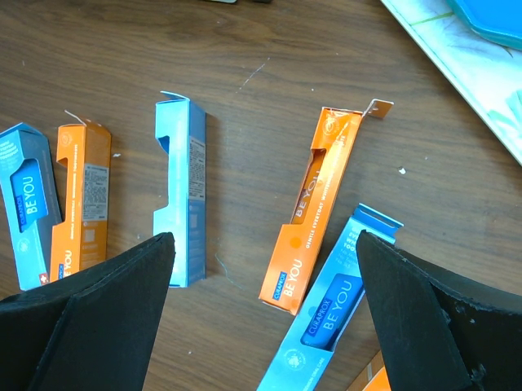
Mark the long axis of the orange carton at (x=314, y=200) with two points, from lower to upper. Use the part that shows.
(x=277, y=307) and (x=351, y=90)

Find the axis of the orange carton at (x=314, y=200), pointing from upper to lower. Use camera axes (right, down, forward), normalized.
(-0.32, 0.95, 0.02)

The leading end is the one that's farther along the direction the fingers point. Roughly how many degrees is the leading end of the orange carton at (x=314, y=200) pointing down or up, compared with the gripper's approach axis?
41 degrees up

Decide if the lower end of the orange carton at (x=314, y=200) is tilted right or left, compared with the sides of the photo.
left

